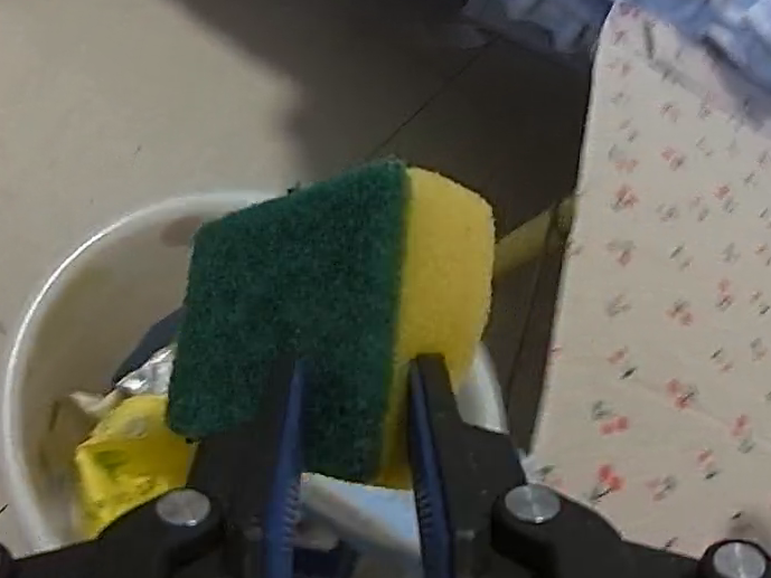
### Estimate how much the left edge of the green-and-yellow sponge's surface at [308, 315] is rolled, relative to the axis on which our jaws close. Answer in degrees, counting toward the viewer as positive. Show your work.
Normal (right, down, forward): (-0.72, -0.13, -0.68)
Line between the fingertips: (1.00, 0.00, 0.06)
Result: -49

